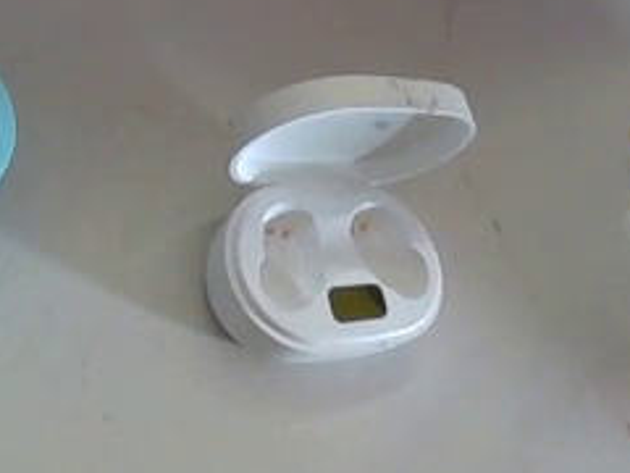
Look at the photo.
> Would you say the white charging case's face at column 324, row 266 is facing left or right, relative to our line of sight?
right
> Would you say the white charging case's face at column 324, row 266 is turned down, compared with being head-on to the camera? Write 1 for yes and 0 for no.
0
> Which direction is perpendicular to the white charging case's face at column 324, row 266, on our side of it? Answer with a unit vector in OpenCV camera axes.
(0.48, -0.44, -0.76)
